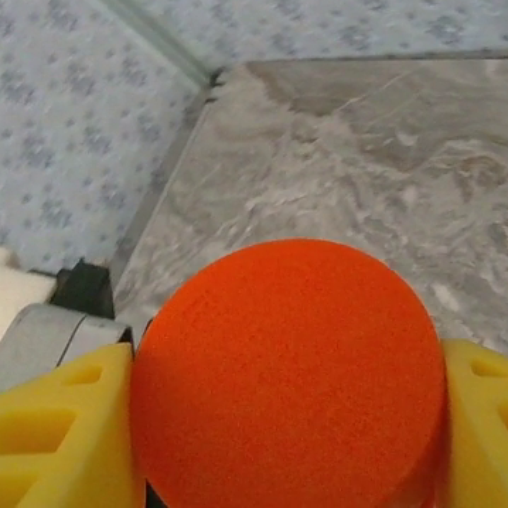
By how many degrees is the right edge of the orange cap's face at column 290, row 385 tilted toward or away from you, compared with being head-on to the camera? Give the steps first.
Normal (right, down, forward): [-0.13, -0.48, -0.87]
Result: 5° toward me

